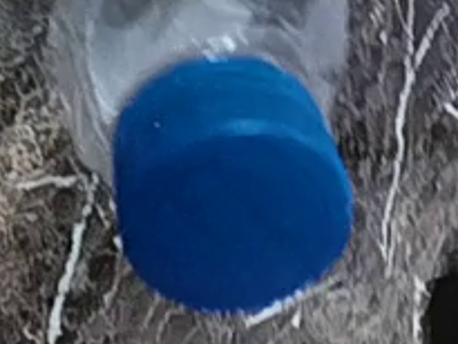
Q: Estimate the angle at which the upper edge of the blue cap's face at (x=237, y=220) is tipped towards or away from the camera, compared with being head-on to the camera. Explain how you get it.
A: Normal (right, down, forward): (0.11, 0.52, -0.85)
Result: towards the camera by 35°
